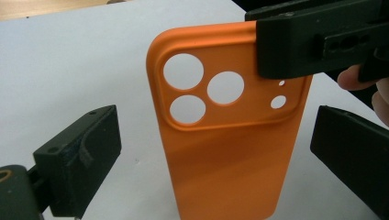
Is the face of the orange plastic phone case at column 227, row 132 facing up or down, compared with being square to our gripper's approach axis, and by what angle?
Down by 16 degrees
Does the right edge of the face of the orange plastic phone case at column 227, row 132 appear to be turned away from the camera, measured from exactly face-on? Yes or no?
Yes
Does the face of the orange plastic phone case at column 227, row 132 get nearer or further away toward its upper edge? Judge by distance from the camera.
Nearer
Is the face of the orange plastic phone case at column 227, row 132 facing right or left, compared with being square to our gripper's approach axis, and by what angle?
Right by 5 degrees
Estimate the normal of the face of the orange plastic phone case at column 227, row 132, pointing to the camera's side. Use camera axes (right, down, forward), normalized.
(0.08, 0.55, -0.83)
